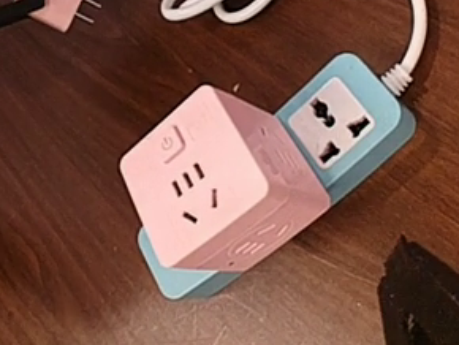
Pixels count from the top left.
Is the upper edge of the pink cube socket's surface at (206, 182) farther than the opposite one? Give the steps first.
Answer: Normal (right, down, forward): x=-0.53, y=-0.16, z=-0.83
Result: yes
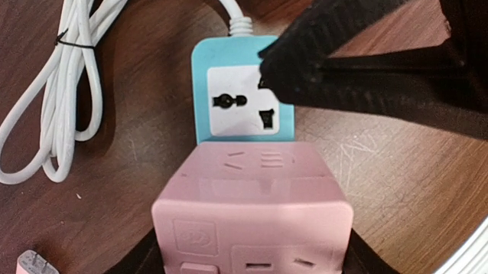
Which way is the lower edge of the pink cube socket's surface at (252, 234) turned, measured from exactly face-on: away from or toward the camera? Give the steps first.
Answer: Normal (right, down, forward): x=-0.06, y=0.24, z=-0.97
Result: away from the camera
